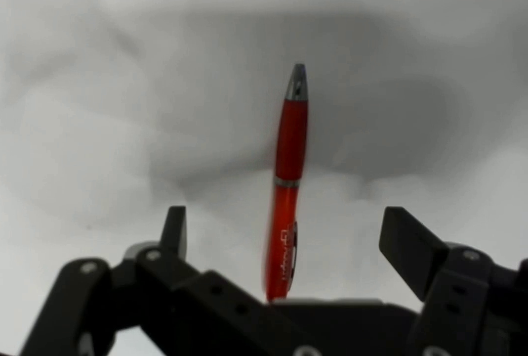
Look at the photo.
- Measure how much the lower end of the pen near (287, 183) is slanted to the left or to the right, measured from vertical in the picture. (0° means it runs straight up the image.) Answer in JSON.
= {"direction": "left", "degrees": 6}
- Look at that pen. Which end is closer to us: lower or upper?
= The upper end.
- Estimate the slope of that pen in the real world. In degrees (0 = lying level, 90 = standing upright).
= 1°.
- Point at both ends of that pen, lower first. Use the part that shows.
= (275, 301) and (299, 63)
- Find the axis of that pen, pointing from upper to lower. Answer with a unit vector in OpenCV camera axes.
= [-0.07, 0.93, 0.35]
